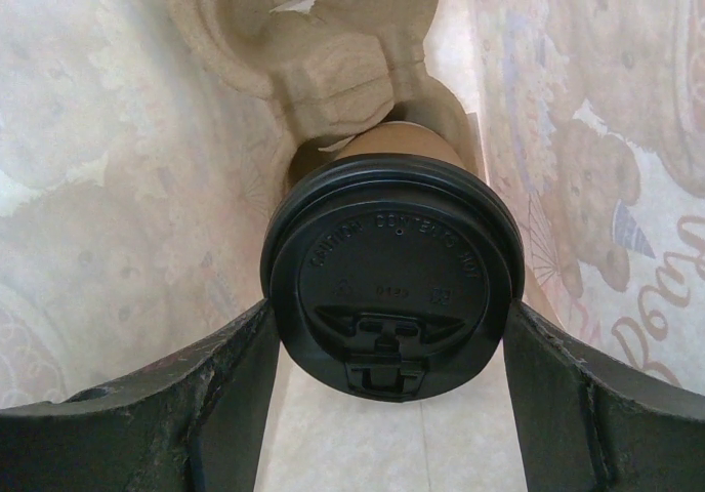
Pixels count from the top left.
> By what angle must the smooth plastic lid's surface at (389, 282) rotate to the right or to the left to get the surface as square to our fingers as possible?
Turn it 1 deg to the right
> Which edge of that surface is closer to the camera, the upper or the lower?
The upper edge
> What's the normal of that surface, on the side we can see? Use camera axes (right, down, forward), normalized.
(-0.12, 0.47, -0.88)
